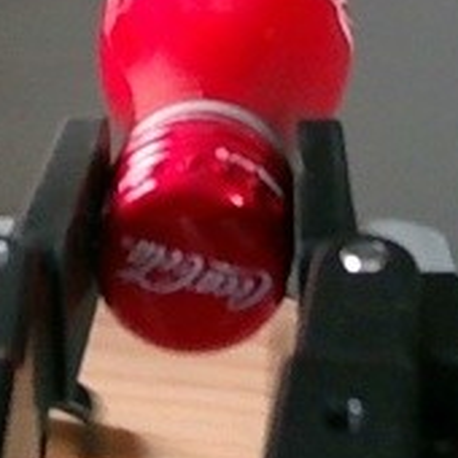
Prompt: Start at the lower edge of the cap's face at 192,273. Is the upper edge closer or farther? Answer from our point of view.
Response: closer

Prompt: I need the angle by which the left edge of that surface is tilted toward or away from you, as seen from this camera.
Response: 7° away from me

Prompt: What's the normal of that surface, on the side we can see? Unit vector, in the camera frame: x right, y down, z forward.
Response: (-0.07, 0.51, -0.86)

